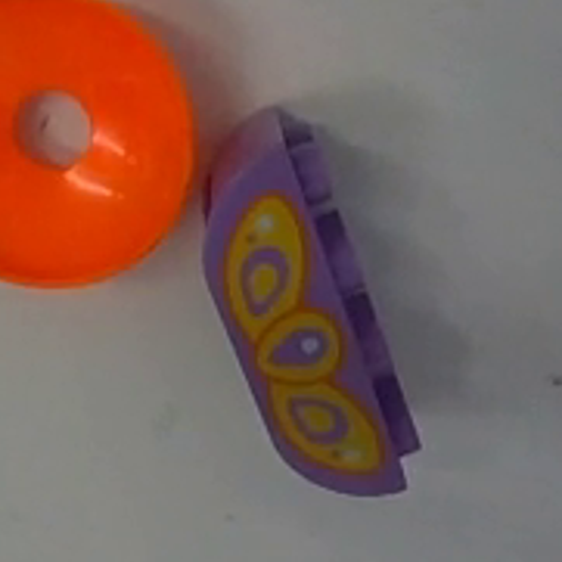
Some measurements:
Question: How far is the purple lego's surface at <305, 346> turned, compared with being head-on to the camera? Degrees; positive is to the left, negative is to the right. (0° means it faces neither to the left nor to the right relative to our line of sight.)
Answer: -6

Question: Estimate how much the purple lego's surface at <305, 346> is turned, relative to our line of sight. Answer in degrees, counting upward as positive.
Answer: -20

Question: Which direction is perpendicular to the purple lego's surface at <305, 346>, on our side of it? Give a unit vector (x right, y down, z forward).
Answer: x=0.08, y=0.29, z=-0.95

